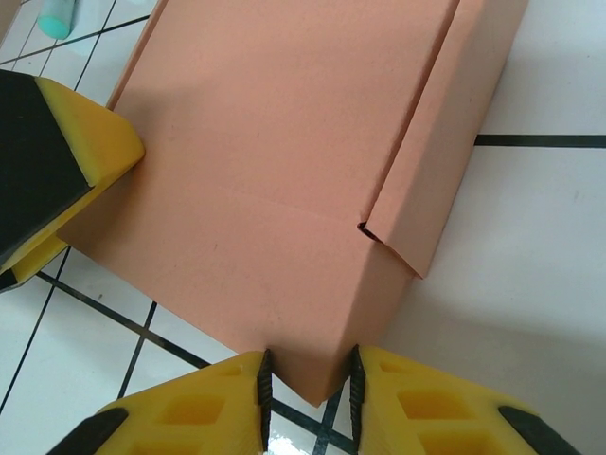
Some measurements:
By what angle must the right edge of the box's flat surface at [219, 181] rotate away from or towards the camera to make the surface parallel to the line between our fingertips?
turn it away from the camera by 28°
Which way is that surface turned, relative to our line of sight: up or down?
up
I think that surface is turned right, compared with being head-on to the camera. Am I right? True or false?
false
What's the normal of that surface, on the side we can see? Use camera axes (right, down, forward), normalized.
[-0.49, -0.25, -0.84]
